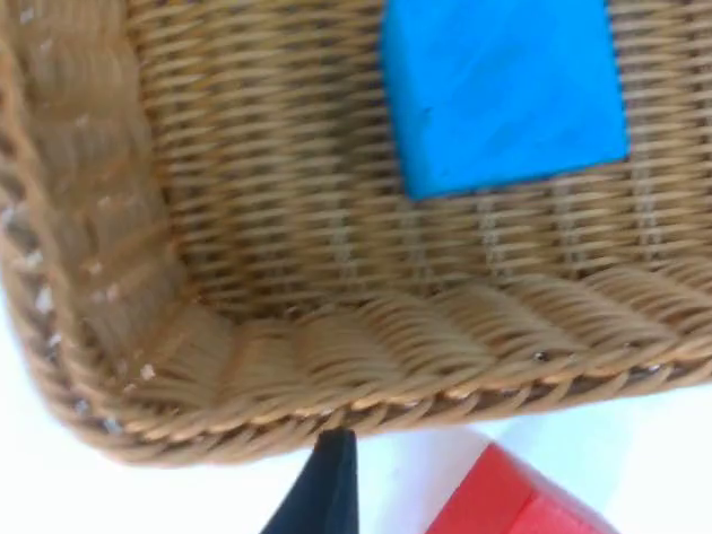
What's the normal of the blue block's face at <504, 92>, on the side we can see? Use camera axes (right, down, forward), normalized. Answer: (0.02, 0.01, -1.00)
